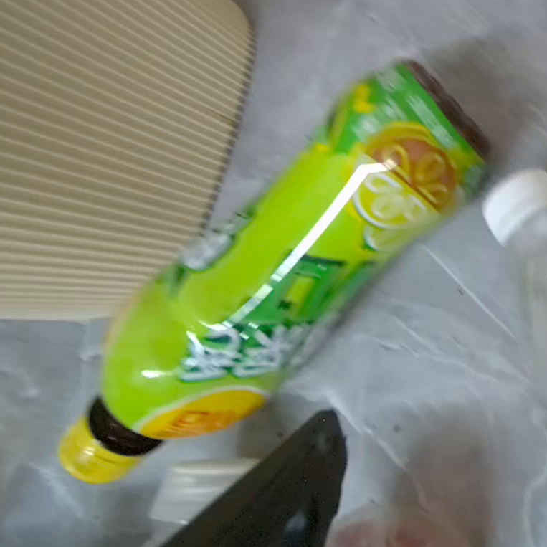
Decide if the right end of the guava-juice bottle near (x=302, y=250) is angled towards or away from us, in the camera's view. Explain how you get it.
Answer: Ends: right (x=456, y=104); left (x=69, y=472)
Axis, left to right (right, down, forward): (0.63, -0.64, -0.44)
Result: Towards
